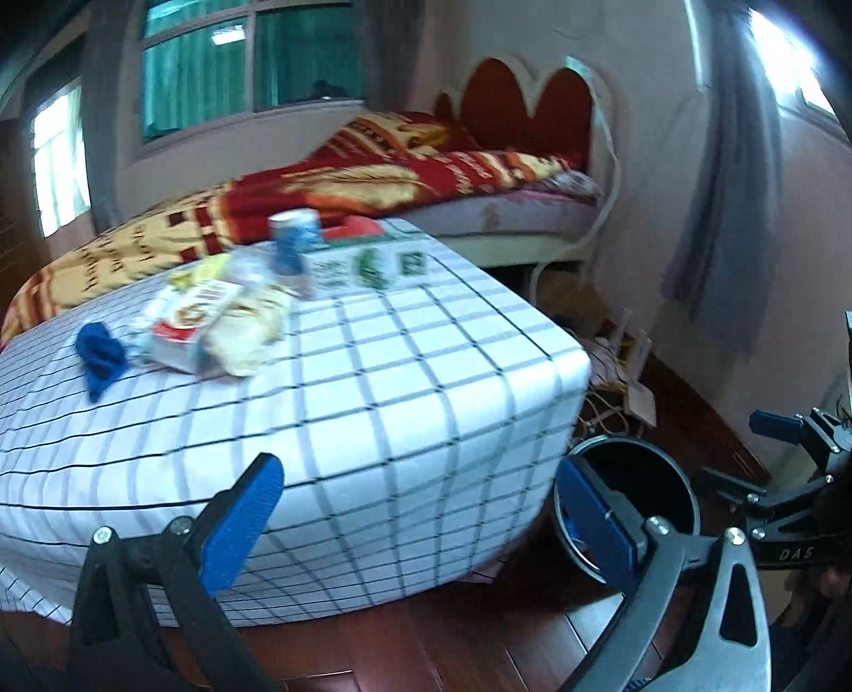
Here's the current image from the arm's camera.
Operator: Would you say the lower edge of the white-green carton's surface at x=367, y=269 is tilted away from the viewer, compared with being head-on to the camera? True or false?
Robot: True.
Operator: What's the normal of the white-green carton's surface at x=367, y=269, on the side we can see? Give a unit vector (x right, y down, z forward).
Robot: [0.22, 0.52, -0.82]
